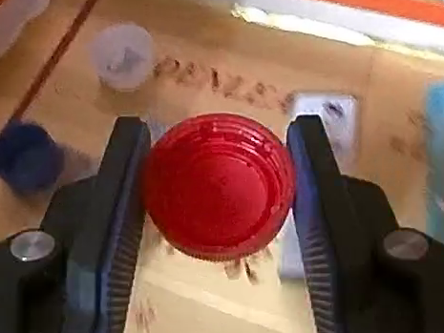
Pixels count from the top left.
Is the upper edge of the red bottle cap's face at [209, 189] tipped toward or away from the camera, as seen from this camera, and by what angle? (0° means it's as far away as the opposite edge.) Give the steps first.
Normal (right, down, forward): [-0.12, -0.16, -0.98]
Result: 7° away from the camera
